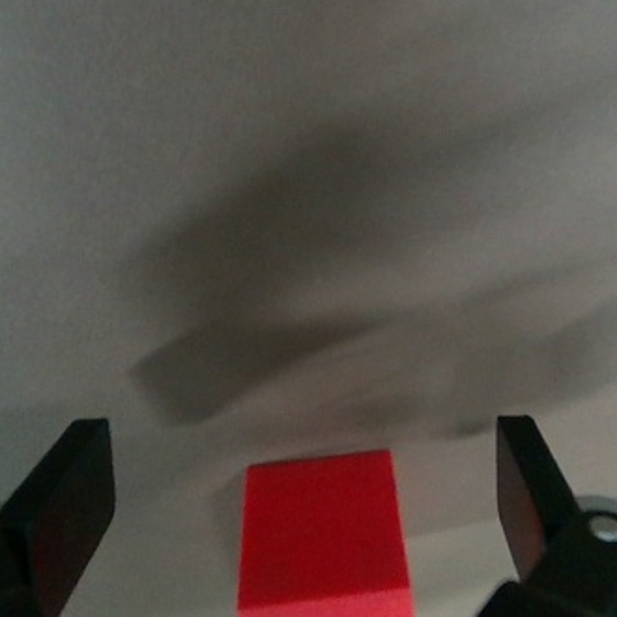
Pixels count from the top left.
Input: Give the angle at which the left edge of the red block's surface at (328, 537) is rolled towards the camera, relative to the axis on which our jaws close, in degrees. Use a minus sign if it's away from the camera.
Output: -3
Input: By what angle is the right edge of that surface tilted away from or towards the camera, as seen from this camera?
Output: 6° towards.
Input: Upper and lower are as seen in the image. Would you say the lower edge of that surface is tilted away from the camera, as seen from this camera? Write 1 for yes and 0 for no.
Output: 0
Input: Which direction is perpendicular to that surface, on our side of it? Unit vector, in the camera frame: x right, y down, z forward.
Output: [-0.10, -0.74, -0.66]
